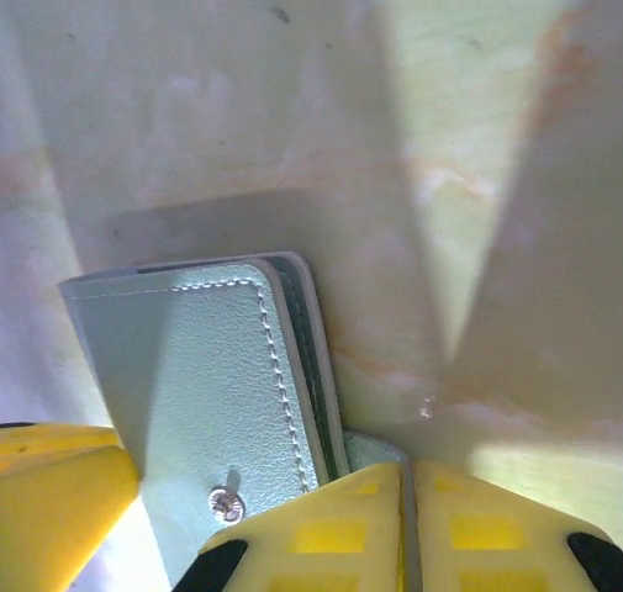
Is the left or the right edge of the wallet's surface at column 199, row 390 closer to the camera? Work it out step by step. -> Normal (right, down, forward): (-0.57, 0.30, -0.76)
Result: The right edge
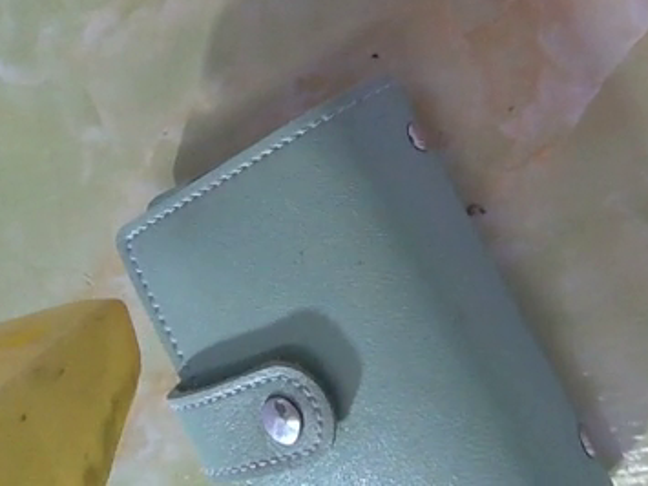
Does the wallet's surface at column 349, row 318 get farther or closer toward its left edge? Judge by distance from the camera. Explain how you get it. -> Normal (right, down, forward): (-0.34, 0.24, -0.91)
Result: Farther
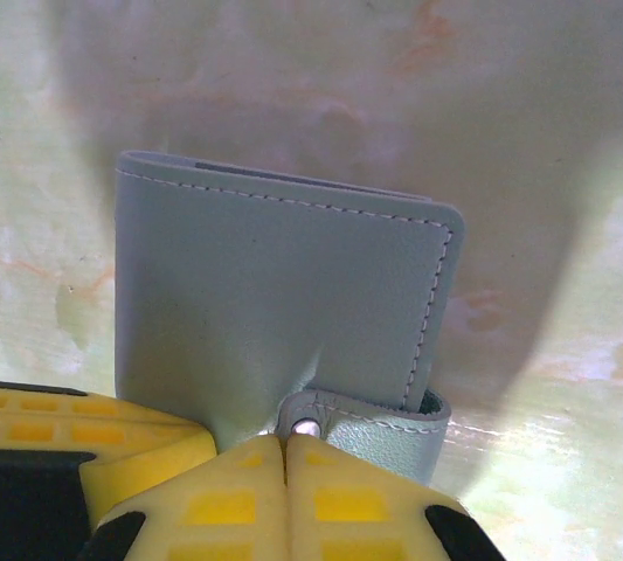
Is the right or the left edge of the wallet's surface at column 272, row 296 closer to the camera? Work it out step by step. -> Normal (right, down, forward): (-0.26, 0.24, -0.94)
Result: The right edge
